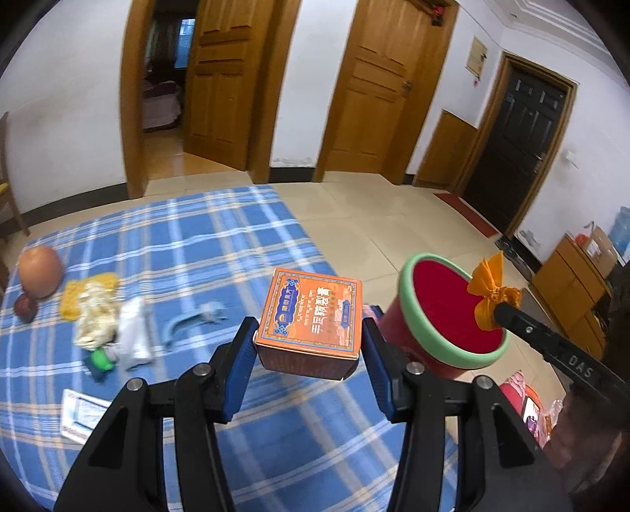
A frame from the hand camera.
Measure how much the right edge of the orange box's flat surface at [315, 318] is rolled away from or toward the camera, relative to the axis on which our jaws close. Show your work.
Normal (right, down, forward): x=0.09, y=-0.65, z=-0.75
Line between the fingertips: x=1.00, y=0.01, z=0.02
Result: away by 4 degrees
